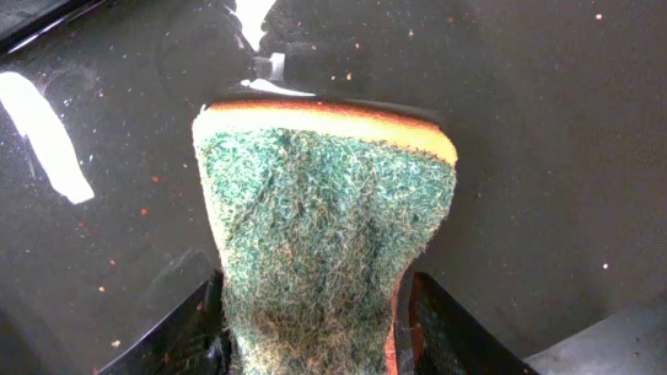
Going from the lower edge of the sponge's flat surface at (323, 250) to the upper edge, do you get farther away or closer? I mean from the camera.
closer
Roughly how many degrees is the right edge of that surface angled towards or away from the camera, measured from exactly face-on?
4 degrees away from the camera
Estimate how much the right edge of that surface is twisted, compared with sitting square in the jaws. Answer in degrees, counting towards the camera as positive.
-3
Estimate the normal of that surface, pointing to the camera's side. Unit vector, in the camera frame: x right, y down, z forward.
[0.08, 0.27, -0.96]
